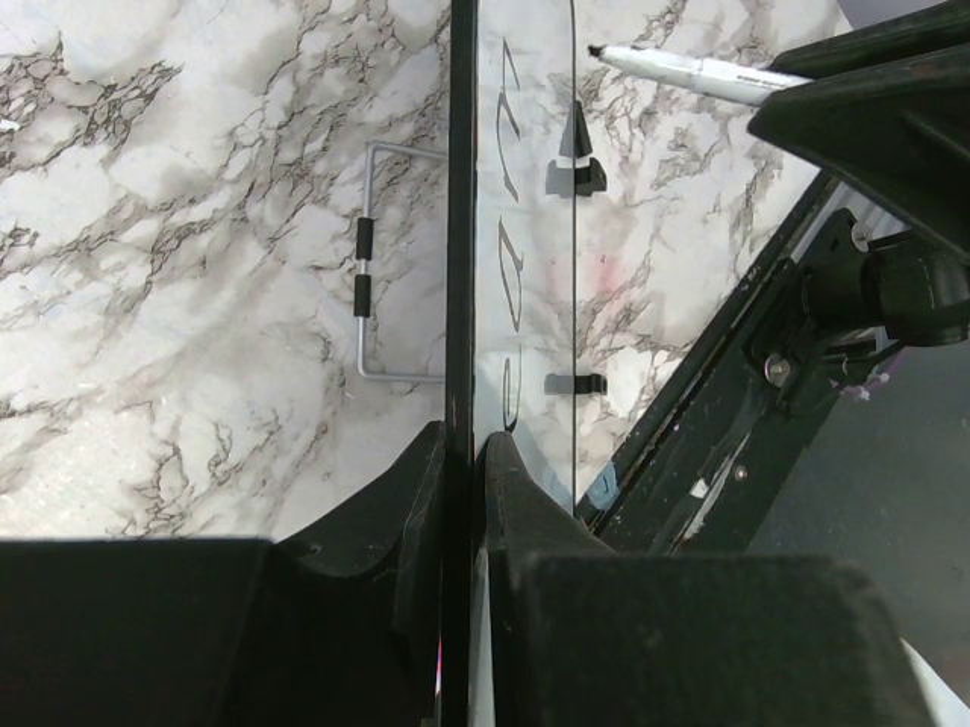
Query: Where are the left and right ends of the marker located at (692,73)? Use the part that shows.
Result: (587,51) and (803,97)
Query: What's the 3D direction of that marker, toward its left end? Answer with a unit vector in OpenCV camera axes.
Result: [-0.94, -0.29, 0.19]
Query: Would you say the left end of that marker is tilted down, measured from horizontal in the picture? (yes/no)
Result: no
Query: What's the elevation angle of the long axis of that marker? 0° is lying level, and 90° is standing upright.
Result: 32°
